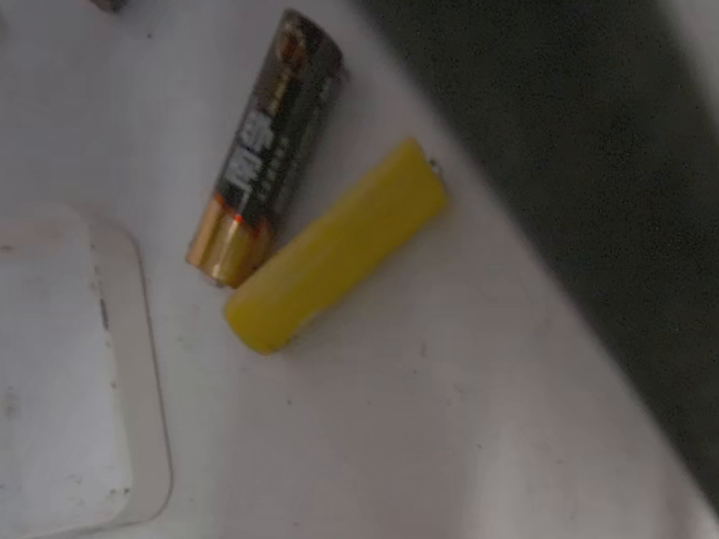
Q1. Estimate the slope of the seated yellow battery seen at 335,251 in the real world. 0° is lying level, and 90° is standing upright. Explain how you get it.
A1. Ends: left 238,337; right 432,165
Axis, right to left (right, down, forward): [-0.76, 0.62, 0.22]
Up: [-0.51, -0.31, -0.80]
Result: 1°

